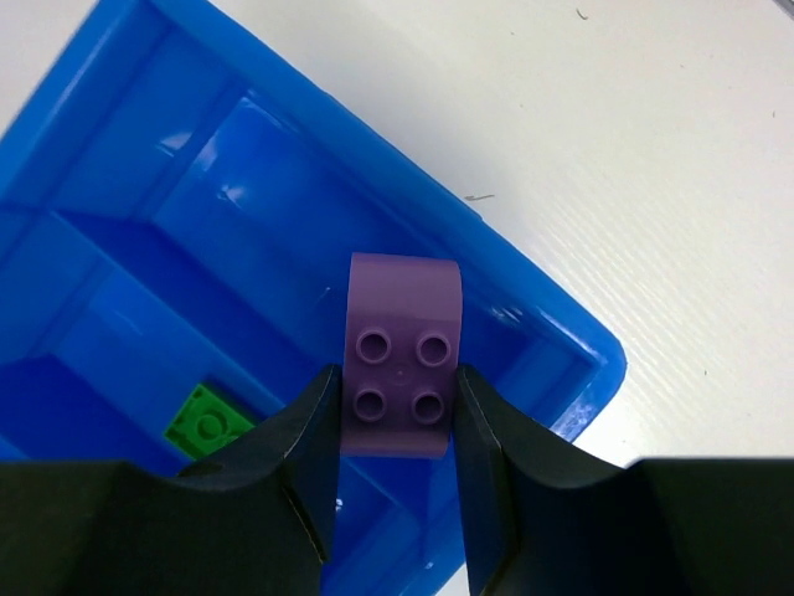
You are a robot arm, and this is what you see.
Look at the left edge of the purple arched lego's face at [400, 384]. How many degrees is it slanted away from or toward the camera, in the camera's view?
toward by 3 degrees
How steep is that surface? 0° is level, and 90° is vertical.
9 degrees
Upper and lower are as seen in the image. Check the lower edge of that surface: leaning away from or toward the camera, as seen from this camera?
away
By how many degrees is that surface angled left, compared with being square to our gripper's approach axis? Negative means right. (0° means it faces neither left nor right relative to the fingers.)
-4
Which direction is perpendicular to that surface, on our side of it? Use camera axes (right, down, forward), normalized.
(0.04, 0.14, -0.99)
